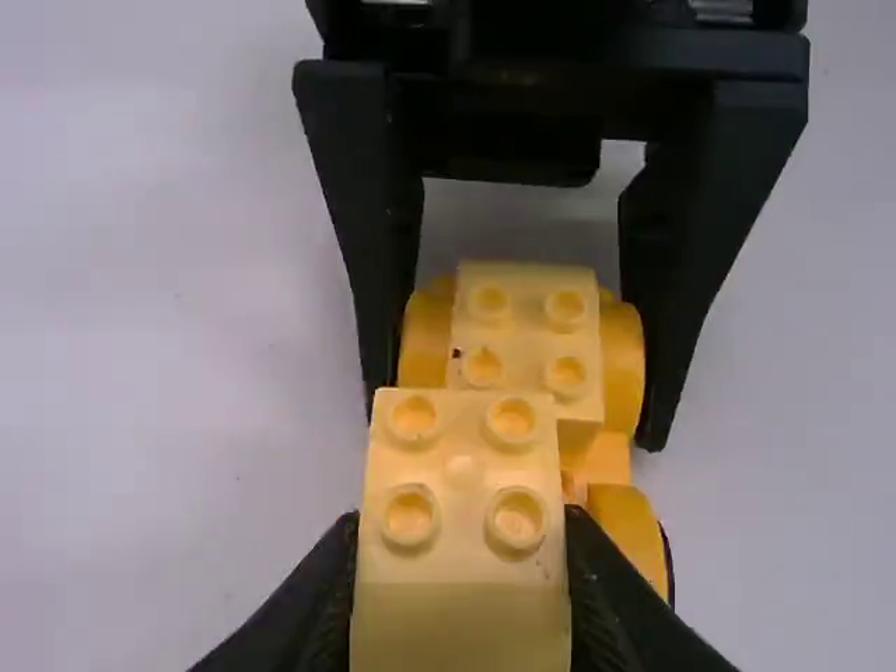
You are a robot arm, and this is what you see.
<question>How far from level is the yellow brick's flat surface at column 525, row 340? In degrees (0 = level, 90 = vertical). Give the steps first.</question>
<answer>Normal (right, down, forward): (0.00, -0.49, -0.87)
Up: (-0.02, -0.52, -0.85)
Result: 2°</answer>
